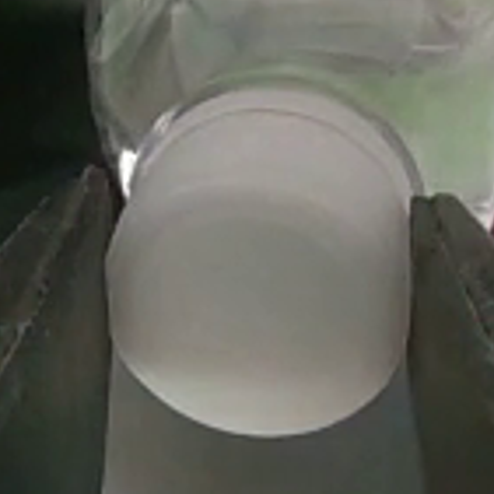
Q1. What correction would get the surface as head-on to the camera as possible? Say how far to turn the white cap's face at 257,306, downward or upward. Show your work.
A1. Normal (right, down, forward): [-0.05, 0.44, -0.90]
Result: Turn it upward by 29°

